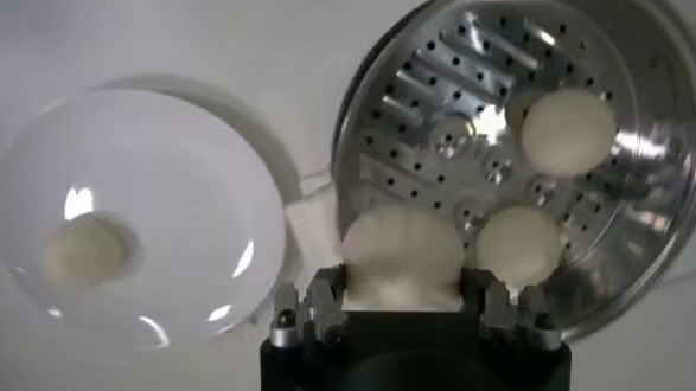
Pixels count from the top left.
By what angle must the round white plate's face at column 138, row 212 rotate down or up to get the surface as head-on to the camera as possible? Turn it 23 degrees up.
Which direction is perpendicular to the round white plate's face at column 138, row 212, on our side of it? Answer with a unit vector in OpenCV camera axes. (0.04, 0.33, -0.94)
